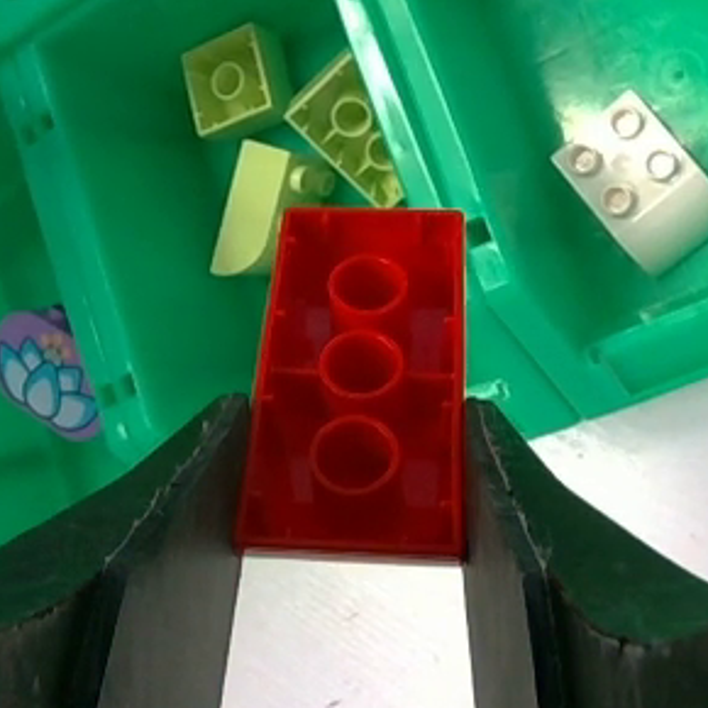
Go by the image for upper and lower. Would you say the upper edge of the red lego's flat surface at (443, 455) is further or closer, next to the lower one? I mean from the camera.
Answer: Further.
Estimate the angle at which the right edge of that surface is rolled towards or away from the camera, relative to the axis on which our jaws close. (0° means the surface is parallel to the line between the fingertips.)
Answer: 1° away.
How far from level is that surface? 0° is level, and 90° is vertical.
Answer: 44°.
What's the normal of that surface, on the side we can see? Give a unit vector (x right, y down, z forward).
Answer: x=-0.03, y=-0.53, z=-0.85
